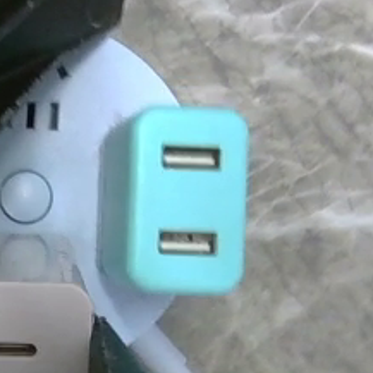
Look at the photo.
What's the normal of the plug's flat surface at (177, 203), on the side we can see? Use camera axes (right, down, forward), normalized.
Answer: [0.25, -0.03, -0.97]
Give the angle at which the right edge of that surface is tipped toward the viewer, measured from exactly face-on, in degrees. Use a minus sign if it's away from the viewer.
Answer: -14
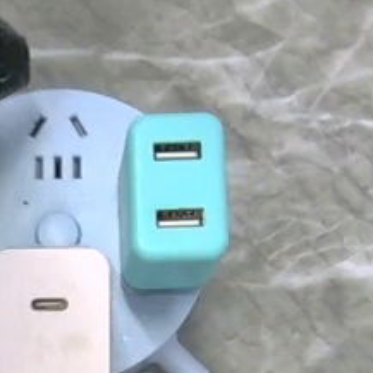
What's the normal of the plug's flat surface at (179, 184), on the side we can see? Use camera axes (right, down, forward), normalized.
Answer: [0.11, -0.33, -0.94]
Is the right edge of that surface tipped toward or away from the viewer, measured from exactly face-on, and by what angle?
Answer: Away from the viewer by 6 degrees
